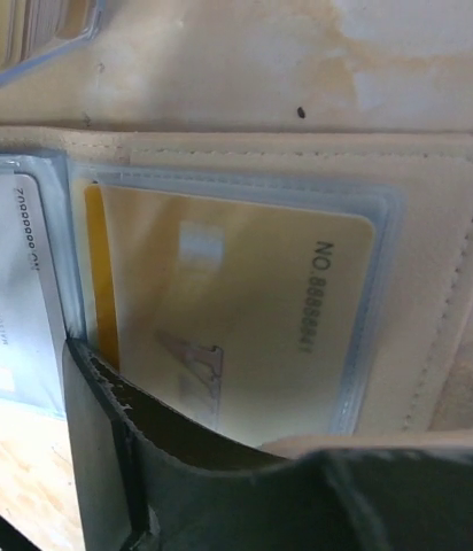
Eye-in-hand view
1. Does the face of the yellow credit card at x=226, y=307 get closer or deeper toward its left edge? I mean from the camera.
deeper
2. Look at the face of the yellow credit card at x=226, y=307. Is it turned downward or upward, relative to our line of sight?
down
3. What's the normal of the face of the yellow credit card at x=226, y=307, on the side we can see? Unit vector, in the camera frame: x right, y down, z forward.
(-0.26, 0.47, -0.84)
